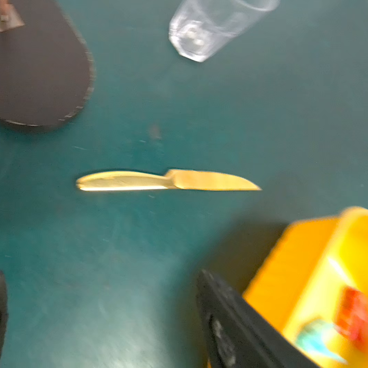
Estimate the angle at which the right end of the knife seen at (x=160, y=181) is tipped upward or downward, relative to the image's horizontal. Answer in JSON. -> {"direction": "down", "degrees": 1}
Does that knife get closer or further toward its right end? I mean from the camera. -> further
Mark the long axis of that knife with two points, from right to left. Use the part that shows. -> (x=260, y=182) and (x=76, y=180)
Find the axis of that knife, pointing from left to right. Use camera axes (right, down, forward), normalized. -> [0.80, -0.01, 0.60]
